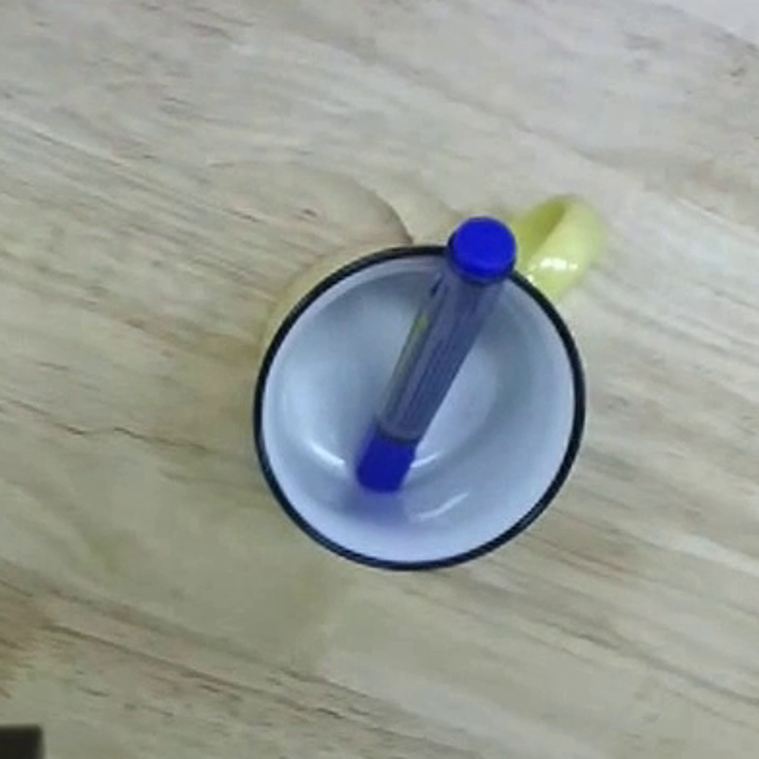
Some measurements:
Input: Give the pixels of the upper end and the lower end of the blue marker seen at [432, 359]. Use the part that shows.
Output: [498, 220] and [368, 490]
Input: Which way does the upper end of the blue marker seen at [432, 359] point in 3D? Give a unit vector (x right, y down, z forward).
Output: [0.22, -0.53, -0.82]
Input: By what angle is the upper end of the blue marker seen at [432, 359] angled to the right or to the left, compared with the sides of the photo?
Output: 26° right
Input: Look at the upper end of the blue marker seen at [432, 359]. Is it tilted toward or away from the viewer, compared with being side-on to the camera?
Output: toward
